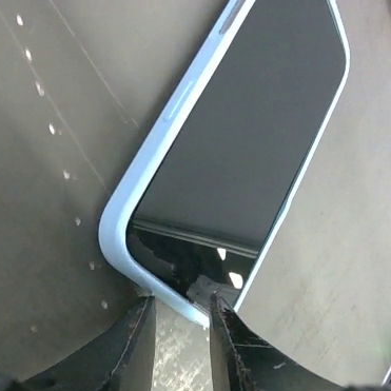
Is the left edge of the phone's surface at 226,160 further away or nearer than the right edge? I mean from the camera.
Nearer
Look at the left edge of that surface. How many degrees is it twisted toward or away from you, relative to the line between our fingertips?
Toward me by 45°
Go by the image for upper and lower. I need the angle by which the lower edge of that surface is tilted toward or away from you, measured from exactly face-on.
Away from me by 2°
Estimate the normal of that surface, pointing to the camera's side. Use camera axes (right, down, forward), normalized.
[0.72, 0.07, -0.69]
